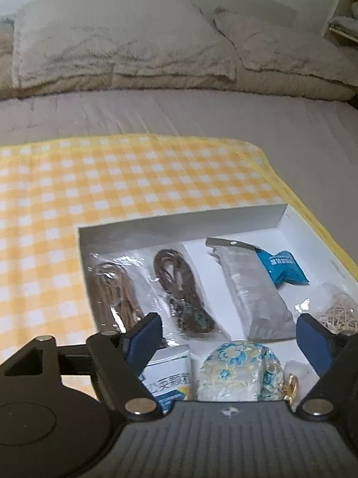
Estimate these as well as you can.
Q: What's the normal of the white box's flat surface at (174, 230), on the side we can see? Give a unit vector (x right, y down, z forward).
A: x=0.37, y=0.58, z=-0.73
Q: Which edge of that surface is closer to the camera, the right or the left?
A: The left edge.
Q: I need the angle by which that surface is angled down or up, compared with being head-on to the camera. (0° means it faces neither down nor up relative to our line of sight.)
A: Down by 37 degrees.
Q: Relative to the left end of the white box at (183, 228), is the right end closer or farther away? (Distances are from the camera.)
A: Farther away.
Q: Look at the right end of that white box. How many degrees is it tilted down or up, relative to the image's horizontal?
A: Up by 8 degrees.
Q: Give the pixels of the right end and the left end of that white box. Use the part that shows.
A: (289, 213) and (78, 244)
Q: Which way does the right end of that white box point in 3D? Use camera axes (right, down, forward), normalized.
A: x=0.92, y=-0.15, z=0.35
